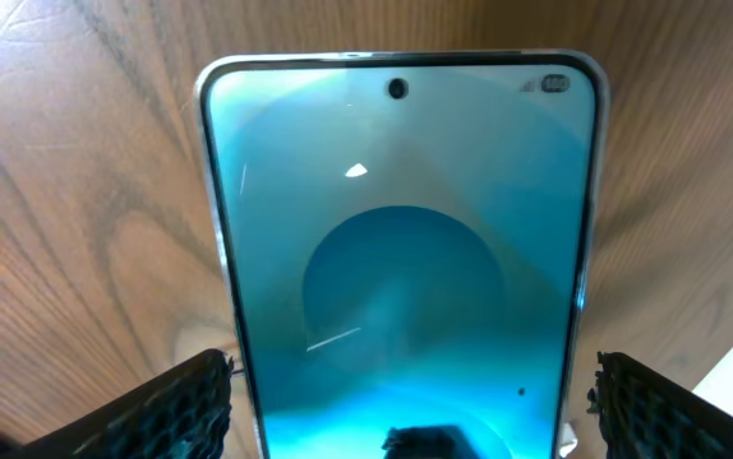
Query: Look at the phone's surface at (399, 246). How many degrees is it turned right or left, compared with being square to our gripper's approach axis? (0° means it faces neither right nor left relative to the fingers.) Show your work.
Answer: Normal (right, down, forward): [-0.13, 0.33, -0.93]
Fingers: [0.10, -0.44, 0.89]
Result: 2° left
